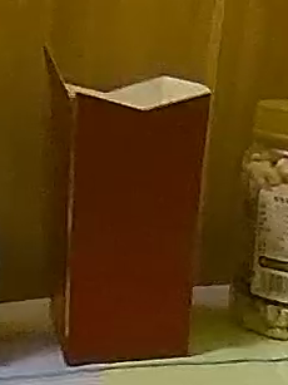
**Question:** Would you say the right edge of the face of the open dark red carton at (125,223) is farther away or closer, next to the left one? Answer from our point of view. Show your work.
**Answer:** Normal (right, down, forward): (0.17, 0.18, -0.97)
Result: Farther away.

